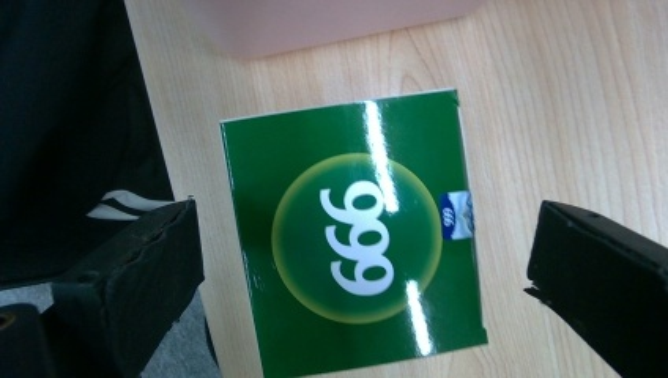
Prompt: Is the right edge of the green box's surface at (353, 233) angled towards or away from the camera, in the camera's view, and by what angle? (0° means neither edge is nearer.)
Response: 6 degrees away

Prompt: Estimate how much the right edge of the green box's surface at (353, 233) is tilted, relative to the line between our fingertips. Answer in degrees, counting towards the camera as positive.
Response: -2

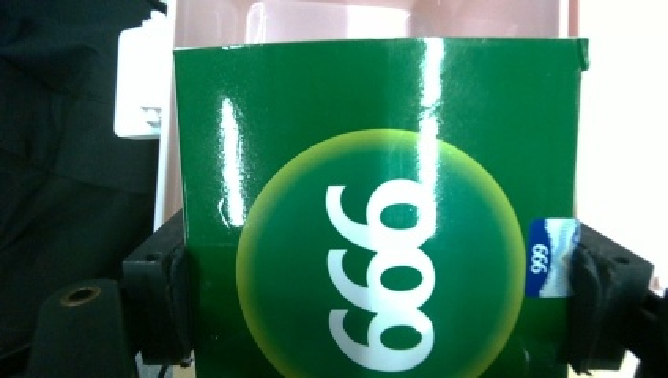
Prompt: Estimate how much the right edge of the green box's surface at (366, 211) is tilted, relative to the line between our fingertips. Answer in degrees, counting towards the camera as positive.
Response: 1

